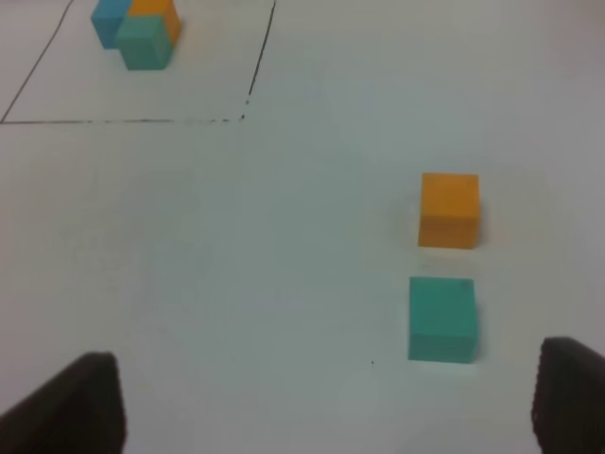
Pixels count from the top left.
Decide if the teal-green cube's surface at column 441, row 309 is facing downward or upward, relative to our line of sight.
up
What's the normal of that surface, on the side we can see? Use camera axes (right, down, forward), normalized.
x=-0.10, y=-0.56, z=-0.82
